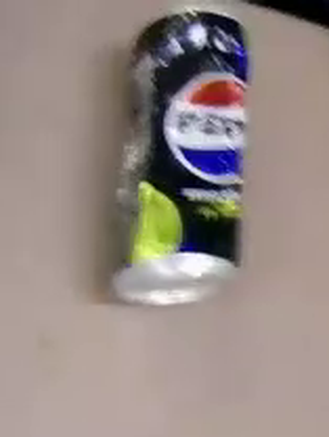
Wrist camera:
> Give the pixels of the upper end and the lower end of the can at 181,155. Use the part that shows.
198,9 and 177,303
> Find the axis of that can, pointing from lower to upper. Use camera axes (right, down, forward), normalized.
[-0.01, -0.94, 0.35]
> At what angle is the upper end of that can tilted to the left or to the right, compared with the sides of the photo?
right by 4°
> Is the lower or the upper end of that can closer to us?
lower
